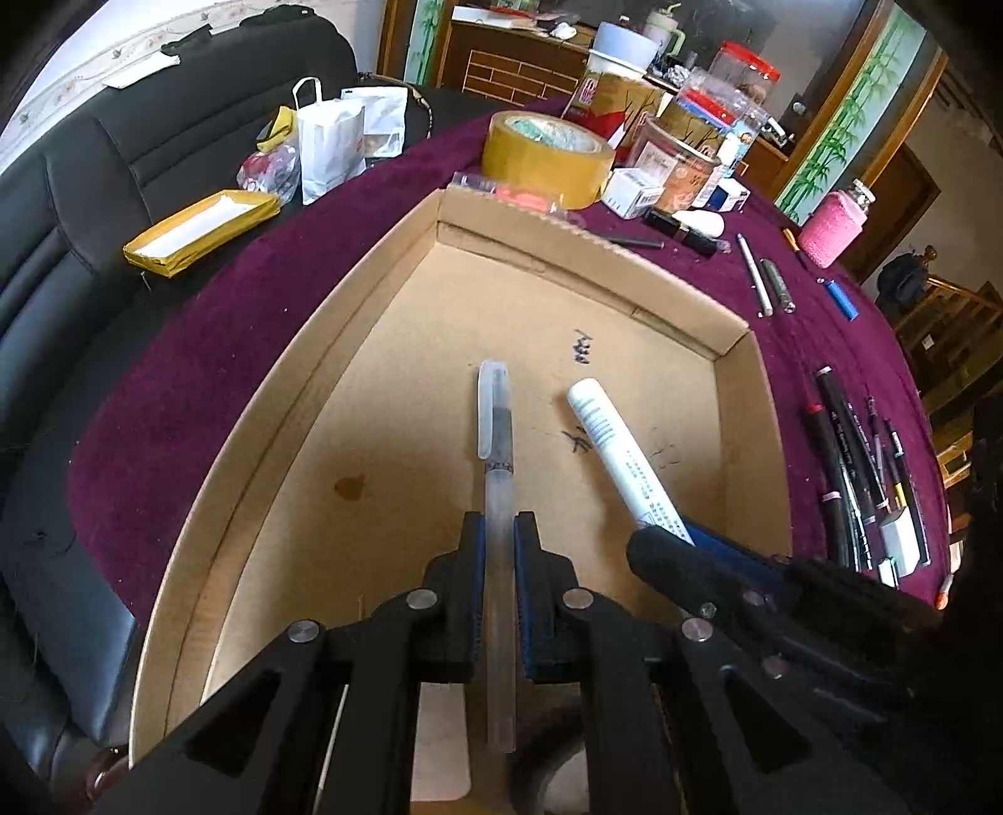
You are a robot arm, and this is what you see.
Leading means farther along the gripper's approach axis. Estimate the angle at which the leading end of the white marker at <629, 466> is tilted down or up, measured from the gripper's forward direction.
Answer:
up by 38°
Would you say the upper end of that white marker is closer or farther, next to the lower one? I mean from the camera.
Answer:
farther
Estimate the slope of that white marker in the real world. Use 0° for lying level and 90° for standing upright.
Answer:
11°
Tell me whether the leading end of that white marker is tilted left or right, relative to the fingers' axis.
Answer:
left
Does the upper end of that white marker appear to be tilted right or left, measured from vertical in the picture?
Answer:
left
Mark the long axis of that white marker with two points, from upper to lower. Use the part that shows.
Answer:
<575, 383> and <679, 550>
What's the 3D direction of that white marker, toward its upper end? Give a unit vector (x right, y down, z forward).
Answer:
(-0.37, -0.73, 0.57)
